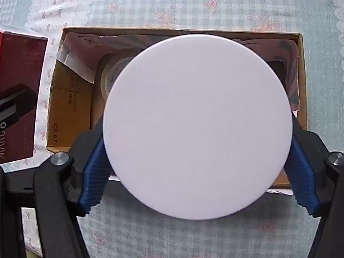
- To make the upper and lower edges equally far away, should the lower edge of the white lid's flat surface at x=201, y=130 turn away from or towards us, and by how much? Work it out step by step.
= Normal (right, down, forward): [-0.13, 0.01, -0.99]
Result: turn it 1 degree towards us
